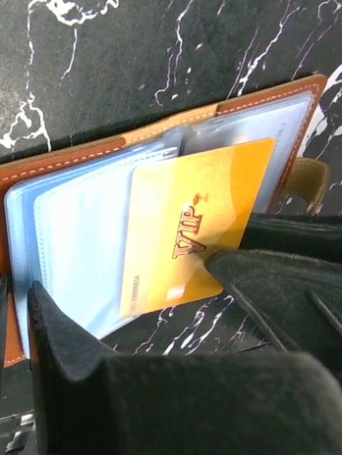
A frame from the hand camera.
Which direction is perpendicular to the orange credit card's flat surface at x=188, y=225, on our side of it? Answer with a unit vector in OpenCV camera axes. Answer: (0.50, 0.56, -0.66)
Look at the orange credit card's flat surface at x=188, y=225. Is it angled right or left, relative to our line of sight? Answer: Right.
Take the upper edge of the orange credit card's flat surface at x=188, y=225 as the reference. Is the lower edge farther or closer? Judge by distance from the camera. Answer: Farther.
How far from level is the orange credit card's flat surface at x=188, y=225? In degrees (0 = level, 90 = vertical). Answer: 10°.
